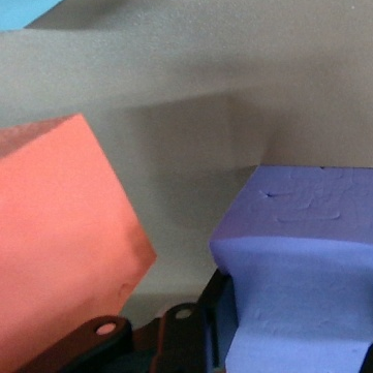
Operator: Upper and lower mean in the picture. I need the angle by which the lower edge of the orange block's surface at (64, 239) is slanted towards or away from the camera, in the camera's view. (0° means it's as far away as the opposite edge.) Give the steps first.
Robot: Normal (right, down, forward): (0.85, -0.19, -0.49)
Result: 10° towards.
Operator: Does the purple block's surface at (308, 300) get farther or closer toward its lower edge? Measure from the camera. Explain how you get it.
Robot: Normal (right, down, forward): (-0.41, 0.42, -0.81)
Result: Farther.
